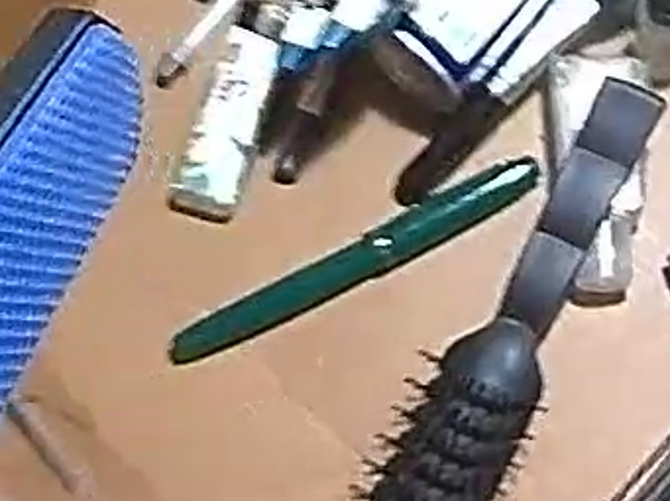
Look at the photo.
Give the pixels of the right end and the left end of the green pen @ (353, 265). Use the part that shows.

(536, 166) and (168, 357)

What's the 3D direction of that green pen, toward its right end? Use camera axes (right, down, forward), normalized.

(0.88, -0.48, -0.02)

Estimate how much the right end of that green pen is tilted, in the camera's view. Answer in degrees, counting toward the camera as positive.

1

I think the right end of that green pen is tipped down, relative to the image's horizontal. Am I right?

no

